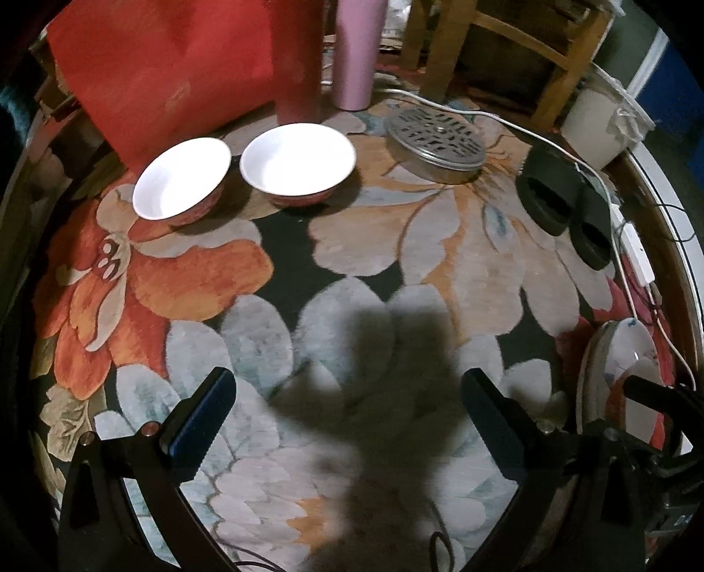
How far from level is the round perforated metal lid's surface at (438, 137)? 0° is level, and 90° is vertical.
2°

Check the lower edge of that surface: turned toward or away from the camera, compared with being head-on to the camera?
toward

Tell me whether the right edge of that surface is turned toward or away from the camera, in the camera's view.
away

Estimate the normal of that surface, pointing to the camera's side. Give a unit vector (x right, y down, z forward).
[0.10, -0.41, -0.91]

